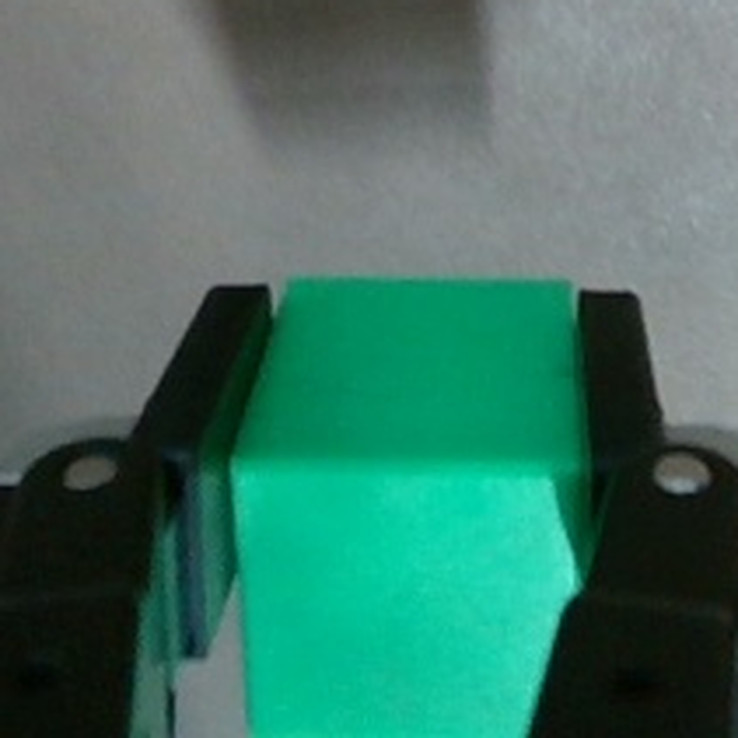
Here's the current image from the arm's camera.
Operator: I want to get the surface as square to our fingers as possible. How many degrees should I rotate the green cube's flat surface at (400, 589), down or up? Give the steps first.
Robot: Normal (right, down, forward): [-0.11, 0.50, -0.86]
Fingers: [0.10, -0.40, 0.91]
Result: Turn it up by 7°
